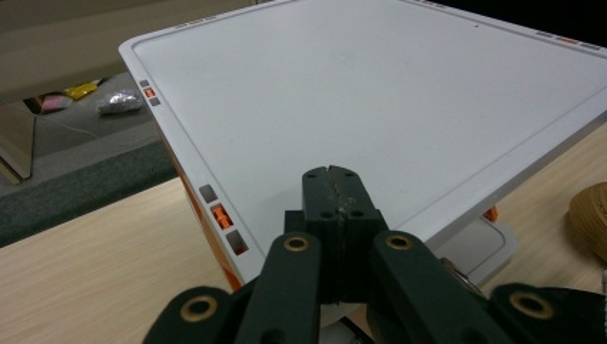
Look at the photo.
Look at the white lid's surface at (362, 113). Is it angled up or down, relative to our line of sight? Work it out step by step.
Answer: Normal (right, down, forward): (-0.06, -0.72, -0.69)
Result: up
